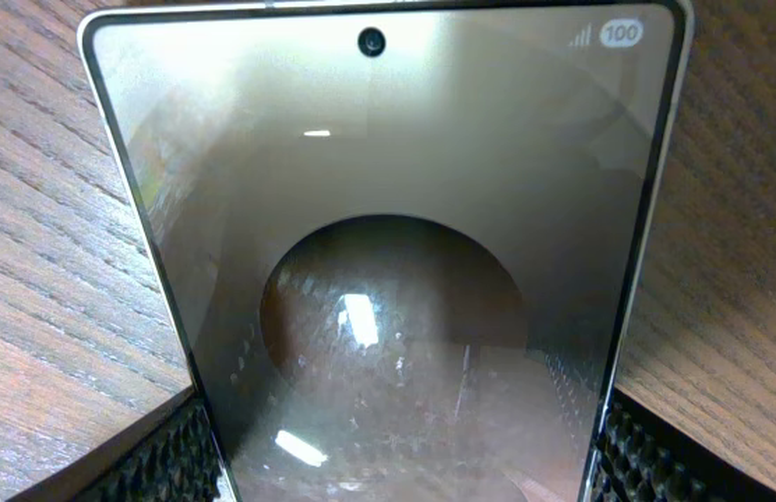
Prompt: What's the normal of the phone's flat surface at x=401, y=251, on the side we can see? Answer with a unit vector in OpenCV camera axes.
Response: x=-0.07, y=0.42, z=-0.90

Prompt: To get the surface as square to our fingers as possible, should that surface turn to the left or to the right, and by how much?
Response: turn it right by 1 deg

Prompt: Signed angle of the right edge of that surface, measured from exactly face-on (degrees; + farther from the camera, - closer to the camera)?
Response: -3

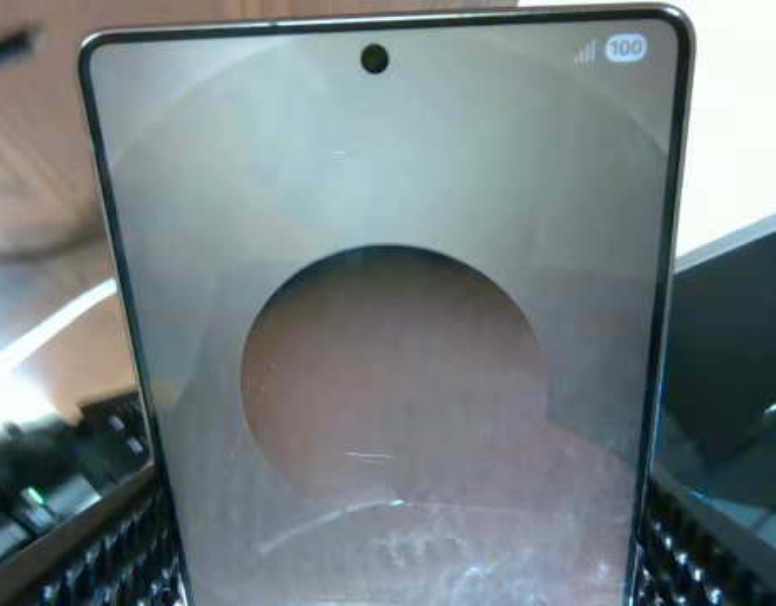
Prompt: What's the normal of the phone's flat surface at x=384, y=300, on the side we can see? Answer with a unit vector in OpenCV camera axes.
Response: x=-0.07, y=0.29, z=-0.95

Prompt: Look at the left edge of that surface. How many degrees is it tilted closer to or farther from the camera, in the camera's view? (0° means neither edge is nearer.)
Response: farther by 5 deg

